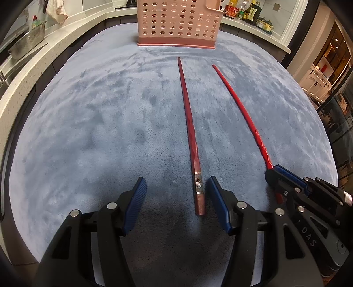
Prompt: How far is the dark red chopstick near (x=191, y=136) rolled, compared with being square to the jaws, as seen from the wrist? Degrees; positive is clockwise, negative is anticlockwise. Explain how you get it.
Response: Ends: upper (x=178, y=57); lower (x=201, y=215)
Axis, lower to upper (right, down, forward): (-0.07, -0.90, 0.44)
Fingers: (-0.01, -0.27, 0.96)
Result: -6

